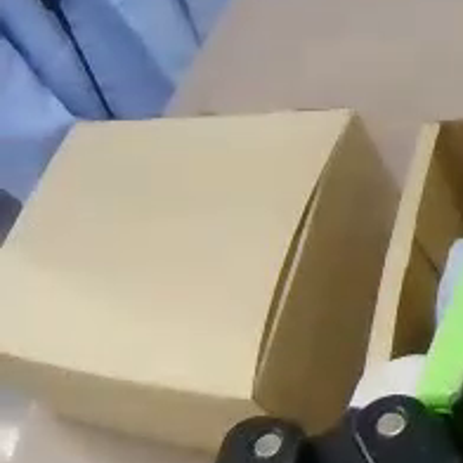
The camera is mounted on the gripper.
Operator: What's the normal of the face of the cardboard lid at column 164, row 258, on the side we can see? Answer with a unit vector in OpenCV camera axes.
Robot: [-0.41, -0.60, -0.69]
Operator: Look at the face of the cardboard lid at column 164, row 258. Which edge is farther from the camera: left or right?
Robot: Left
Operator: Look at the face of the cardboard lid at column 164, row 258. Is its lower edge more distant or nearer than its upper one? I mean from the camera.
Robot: Nearer
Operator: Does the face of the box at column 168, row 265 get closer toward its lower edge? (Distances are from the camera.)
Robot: Yes
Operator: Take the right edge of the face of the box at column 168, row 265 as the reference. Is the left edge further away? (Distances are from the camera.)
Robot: Yes
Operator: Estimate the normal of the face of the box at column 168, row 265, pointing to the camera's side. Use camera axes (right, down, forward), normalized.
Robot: [-0.41, -0.60, -0.69]
